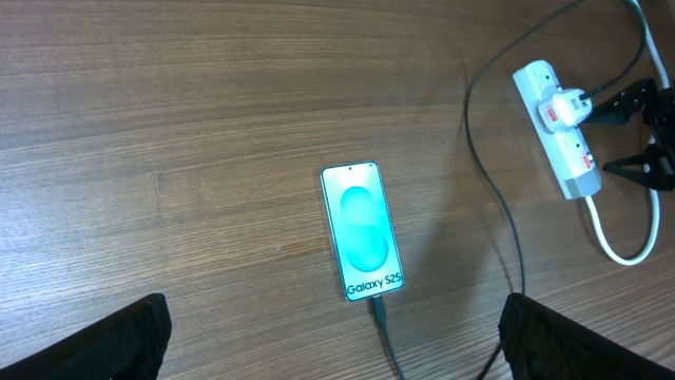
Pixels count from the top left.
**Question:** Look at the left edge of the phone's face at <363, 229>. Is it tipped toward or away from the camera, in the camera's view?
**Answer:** toward

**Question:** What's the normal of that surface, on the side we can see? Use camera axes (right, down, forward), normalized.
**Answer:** [0.28, -0.19, -0.94]

